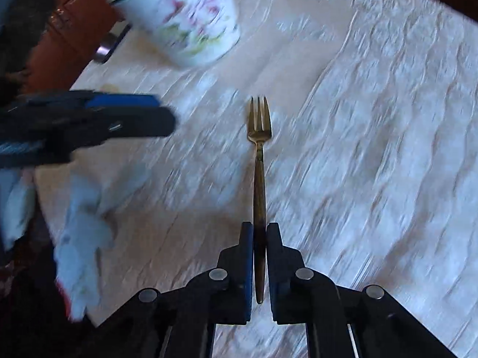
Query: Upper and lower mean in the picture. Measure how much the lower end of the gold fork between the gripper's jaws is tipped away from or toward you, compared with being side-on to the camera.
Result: 27 deg toward
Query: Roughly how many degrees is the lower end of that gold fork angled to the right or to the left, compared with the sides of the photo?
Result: 1 deg right
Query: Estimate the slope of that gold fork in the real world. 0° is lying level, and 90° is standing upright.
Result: 7 deg
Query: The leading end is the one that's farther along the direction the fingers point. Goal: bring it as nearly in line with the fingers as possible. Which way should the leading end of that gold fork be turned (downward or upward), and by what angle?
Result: turn it 46 deg down
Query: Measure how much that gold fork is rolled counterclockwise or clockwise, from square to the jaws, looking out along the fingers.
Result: 0 deg
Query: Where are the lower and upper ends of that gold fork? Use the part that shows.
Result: 260,303 and 258,97
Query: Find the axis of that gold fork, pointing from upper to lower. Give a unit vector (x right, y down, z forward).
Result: [-0.03, 0.89, -0.46]
